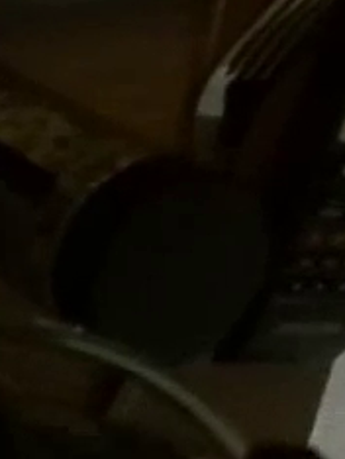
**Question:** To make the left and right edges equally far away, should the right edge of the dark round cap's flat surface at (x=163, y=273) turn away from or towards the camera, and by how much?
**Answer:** turn it 34° towards the camera

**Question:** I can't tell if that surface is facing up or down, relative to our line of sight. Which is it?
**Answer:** down

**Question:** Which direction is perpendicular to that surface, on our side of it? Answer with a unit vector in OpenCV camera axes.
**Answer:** x=0.54, y=0.28, z=-0.79

